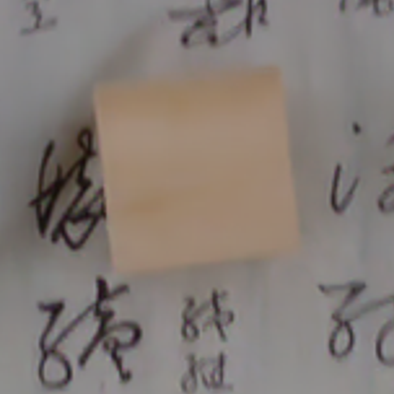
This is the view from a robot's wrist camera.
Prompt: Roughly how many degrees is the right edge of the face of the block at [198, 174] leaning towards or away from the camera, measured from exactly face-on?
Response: away by 2 degrees

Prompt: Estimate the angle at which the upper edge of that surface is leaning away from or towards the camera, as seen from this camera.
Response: away by 4 degrees

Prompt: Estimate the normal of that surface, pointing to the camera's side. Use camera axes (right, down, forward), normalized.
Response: x=0.03, y=-0.05, z=-1.00

